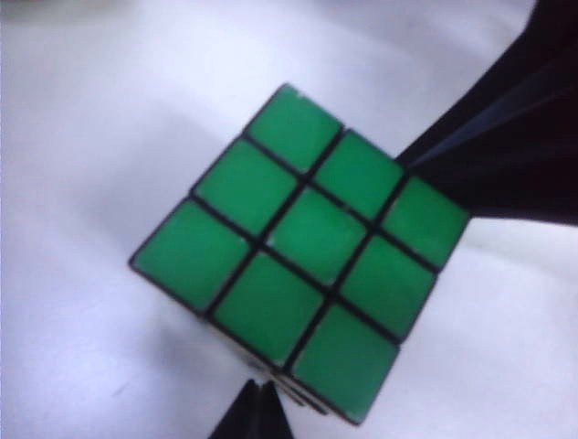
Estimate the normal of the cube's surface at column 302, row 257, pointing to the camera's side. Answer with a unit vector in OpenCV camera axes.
[0.18, -0.31, -0.93]
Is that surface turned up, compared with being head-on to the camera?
yep
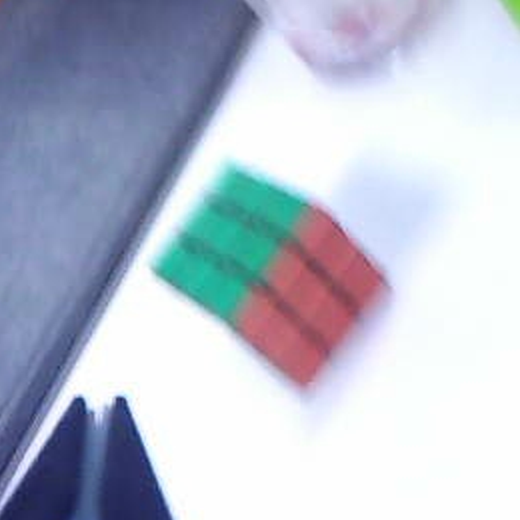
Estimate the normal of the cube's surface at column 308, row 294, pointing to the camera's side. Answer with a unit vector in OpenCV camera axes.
[0.55, 0.41, -0.73]
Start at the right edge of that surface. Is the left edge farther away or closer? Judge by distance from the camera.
closer
